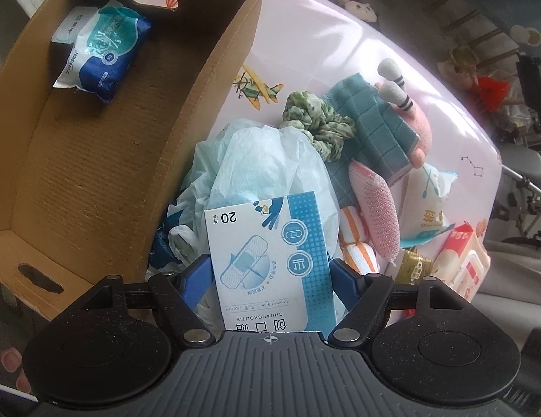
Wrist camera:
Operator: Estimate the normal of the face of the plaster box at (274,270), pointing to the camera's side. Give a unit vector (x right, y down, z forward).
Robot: (-0.02, -0.13, -0.99)
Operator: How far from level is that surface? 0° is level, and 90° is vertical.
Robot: 16 deg.
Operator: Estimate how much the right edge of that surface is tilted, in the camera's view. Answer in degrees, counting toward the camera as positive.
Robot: 0
